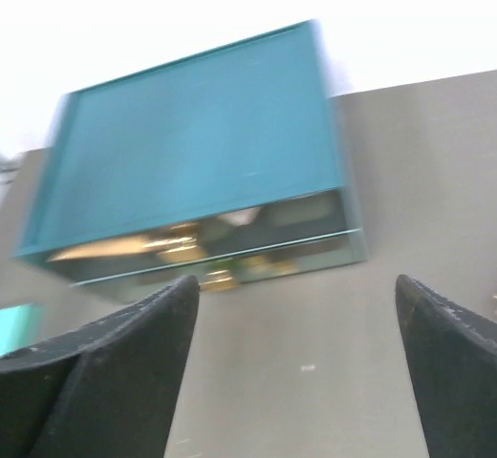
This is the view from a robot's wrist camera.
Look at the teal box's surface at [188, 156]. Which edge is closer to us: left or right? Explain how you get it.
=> Normal (right, down, forward): x=-0.38, y=-0.45, z=-0.81
Result: right
